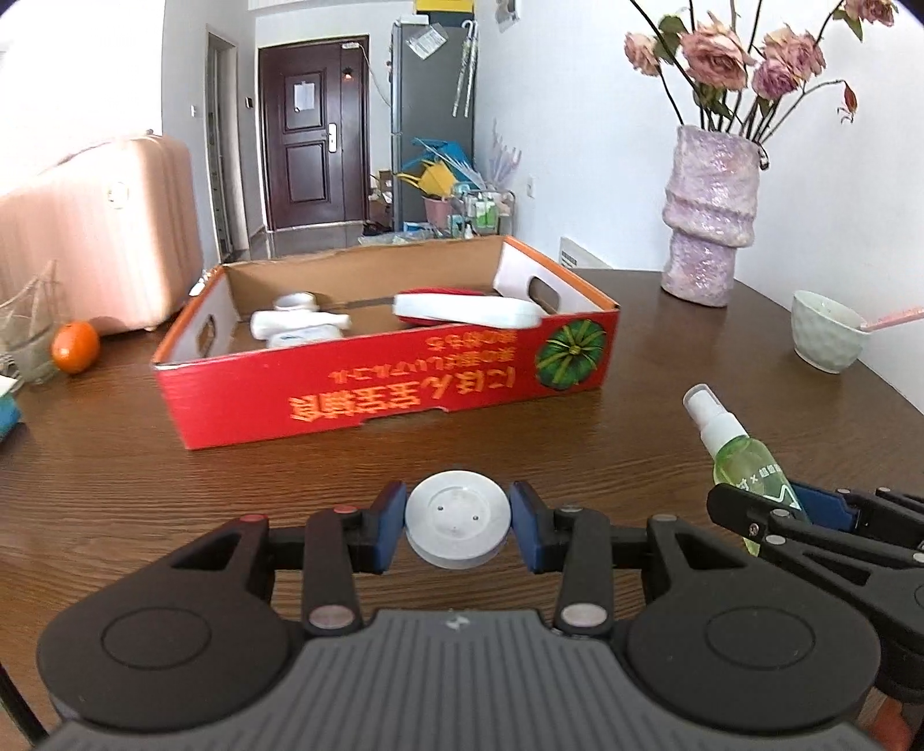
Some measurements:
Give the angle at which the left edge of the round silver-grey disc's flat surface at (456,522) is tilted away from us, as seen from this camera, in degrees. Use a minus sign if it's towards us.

2

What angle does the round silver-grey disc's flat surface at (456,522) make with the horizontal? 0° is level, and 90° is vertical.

12°

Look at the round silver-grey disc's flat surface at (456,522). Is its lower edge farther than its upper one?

no

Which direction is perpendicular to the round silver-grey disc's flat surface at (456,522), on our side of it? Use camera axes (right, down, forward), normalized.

[-0.02, -0.72, -0.70]

